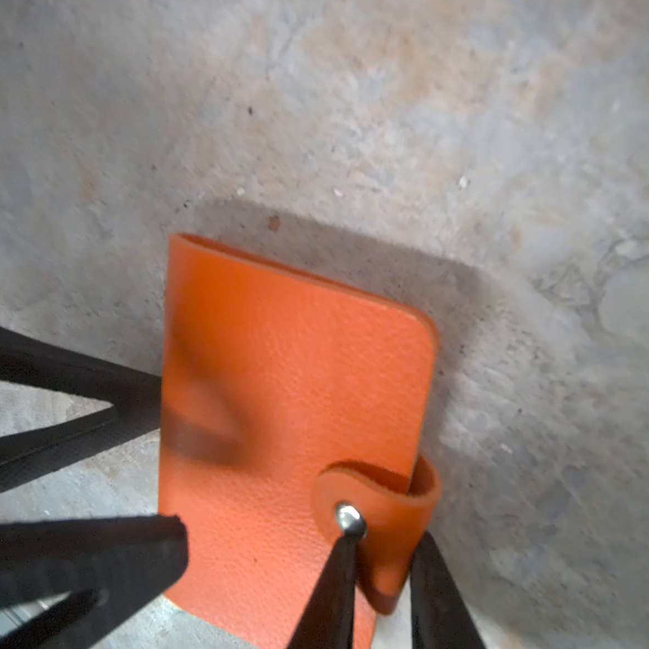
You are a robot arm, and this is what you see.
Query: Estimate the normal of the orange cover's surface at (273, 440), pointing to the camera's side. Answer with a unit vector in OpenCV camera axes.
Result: x=-0.45, y=0.24, z=-0.86
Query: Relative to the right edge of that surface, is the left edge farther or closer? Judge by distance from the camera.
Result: farther
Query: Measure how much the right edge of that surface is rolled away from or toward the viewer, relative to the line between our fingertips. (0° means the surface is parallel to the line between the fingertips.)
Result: toward by 19°
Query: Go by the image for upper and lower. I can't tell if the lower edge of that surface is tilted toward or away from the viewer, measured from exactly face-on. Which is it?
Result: away
